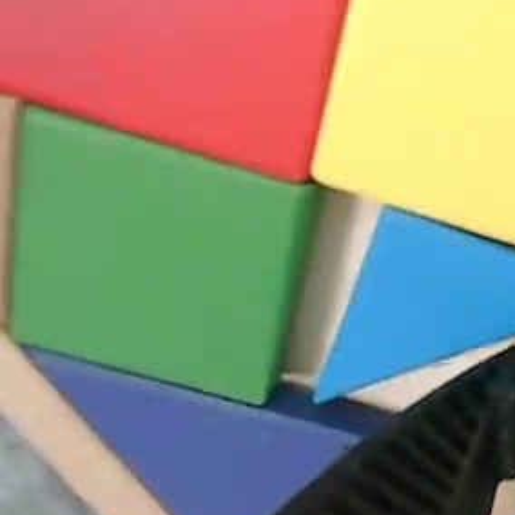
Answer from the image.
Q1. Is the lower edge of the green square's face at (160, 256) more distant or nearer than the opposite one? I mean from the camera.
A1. more distant

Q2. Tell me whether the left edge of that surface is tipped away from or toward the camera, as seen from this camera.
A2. away

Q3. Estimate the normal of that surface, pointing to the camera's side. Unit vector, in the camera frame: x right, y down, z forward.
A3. [-0.31, 0.45, -0.84]

